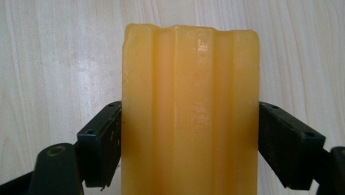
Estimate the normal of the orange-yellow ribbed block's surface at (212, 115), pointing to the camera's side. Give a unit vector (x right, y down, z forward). x=0.13, y=-0.01, z=-0.99
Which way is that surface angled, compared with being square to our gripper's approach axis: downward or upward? Up.
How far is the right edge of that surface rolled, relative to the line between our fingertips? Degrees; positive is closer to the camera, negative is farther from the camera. -7
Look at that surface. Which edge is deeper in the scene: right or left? Right.
